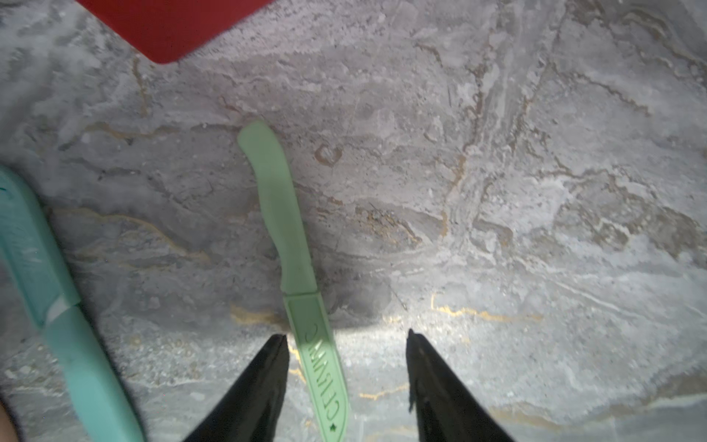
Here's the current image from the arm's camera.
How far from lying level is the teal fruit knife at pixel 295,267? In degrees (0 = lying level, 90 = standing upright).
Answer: 1°
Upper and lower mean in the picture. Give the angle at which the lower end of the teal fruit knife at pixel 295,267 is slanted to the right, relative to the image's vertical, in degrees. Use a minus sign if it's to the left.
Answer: 15
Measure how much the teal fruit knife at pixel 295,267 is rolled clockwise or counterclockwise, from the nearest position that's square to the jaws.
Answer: 16° counterclockwise
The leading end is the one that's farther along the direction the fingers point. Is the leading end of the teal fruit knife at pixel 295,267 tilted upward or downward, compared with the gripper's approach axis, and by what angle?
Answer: 64° upward
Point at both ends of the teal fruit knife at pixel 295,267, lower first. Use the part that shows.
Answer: 340,440 and 257,121
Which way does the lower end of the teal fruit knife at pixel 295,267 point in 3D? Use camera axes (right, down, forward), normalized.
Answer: x=0.26, y=0.96, z=0.07
